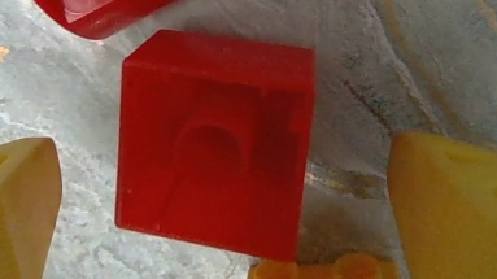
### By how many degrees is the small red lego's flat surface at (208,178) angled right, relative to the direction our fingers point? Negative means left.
-11

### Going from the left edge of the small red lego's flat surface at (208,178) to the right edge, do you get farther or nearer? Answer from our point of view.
Nearer.

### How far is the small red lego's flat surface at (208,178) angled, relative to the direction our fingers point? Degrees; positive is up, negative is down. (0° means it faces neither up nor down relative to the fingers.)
16

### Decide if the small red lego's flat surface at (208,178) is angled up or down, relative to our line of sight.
Down.

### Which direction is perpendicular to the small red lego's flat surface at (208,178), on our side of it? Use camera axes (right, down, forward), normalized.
(-0.14, 0.47, -0.87)

